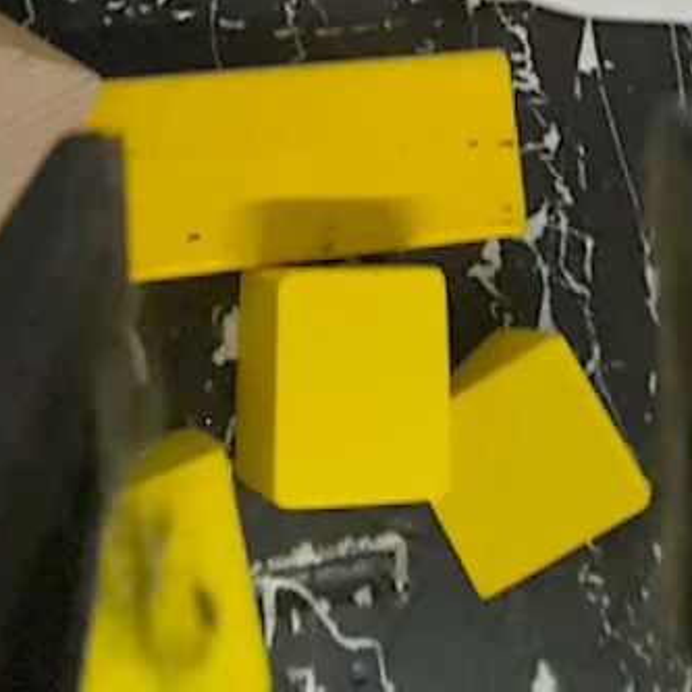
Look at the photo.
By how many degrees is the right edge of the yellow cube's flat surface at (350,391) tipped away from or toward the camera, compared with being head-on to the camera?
Away by 15 degrees.
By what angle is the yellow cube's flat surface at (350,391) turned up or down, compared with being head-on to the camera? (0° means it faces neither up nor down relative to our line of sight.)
Down by 6 degrees.
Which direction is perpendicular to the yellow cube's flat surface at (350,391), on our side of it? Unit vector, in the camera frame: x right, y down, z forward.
x=0.25, y=0.08, z=-0.97
